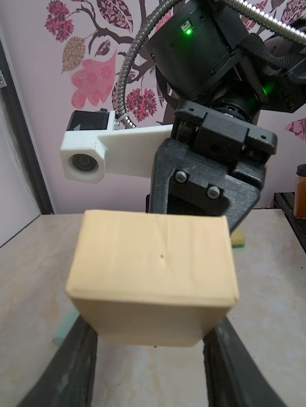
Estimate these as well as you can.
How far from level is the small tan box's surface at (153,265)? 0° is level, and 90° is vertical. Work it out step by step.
Normal (right, down, forward): [0.00, -0.54, -0.84]
Up: [-0.13, -0.90, -0.41]
Result: 33°.
